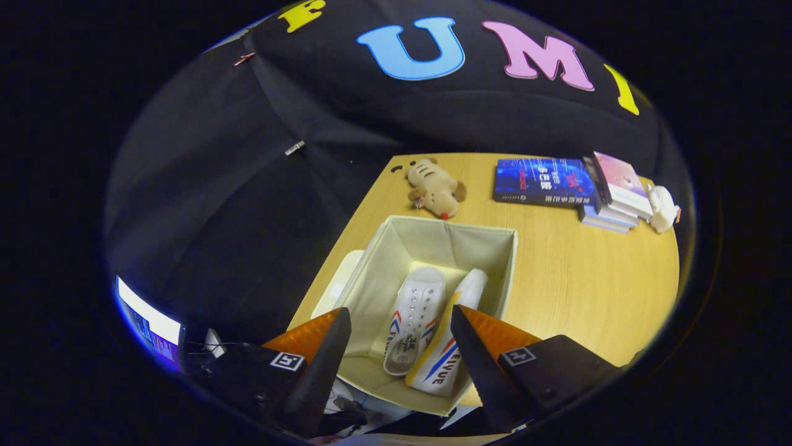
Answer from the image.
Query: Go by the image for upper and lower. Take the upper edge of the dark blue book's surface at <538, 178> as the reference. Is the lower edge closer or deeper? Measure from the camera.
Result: Closer
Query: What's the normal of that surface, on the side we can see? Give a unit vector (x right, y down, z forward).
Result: x=-0.46, y=-0.63, z=-0.62
